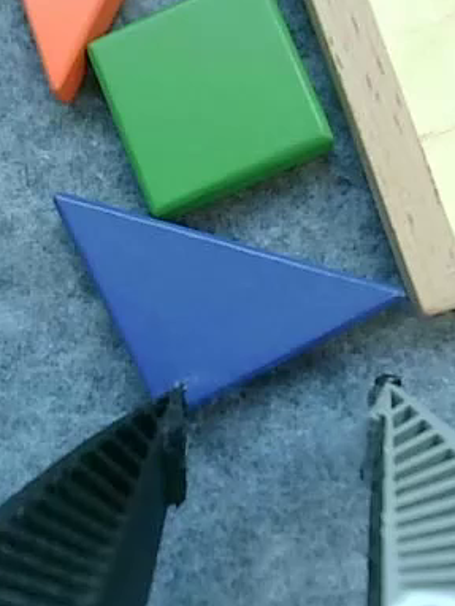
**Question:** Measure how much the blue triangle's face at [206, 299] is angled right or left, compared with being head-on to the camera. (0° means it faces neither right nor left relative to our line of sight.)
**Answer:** 7 deg left.

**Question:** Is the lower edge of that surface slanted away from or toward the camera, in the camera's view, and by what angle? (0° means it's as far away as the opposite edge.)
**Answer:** 5 deg toward.

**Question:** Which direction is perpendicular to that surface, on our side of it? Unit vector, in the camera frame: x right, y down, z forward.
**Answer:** [-0.08, -0.08, -0.99]

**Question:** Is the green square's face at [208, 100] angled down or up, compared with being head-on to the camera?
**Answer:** Up.

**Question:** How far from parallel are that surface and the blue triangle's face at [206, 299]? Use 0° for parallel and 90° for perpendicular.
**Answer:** 1 deg.

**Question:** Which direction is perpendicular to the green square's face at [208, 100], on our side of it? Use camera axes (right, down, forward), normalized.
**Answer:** [-0.08, -0.10, -0.99]

